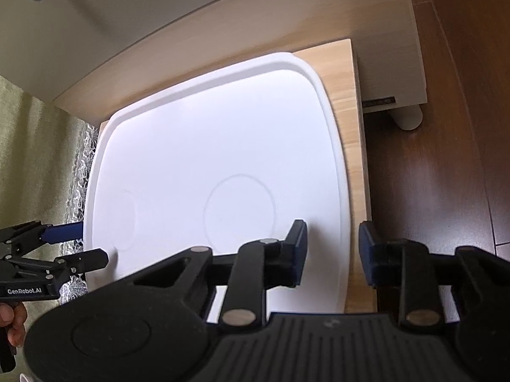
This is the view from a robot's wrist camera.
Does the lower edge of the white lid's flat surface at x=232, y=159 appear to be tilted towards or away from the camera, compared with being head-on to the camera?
Towards
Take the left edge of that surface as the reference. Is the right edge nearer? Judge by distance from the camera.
Yes
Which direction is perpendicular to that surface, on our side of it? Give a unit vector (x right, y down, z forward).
(-0.49, -0.18, -0.85)
